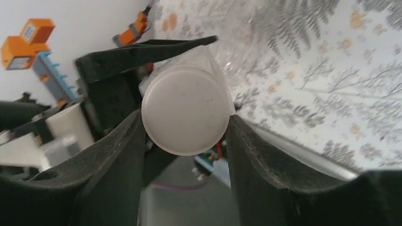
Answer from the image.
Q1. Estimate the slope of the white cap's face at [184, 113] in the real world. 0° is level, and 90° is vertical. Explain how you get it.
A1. Normal (right, down, forward): (0.01, 0.28, -0.96)
Up: (-0.85, 0.13, -0.51)
Result: 58 deg

